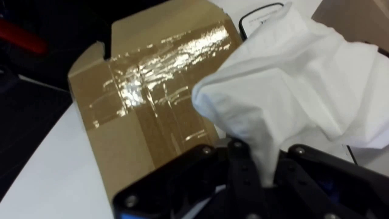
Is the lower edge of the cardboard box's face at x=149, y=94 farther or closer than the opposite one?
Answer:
Closer.
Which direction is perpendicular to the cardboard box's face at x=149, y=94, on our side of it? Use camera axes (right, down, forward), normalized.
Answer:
x=-0.01, y=-0.19, z=-0.98
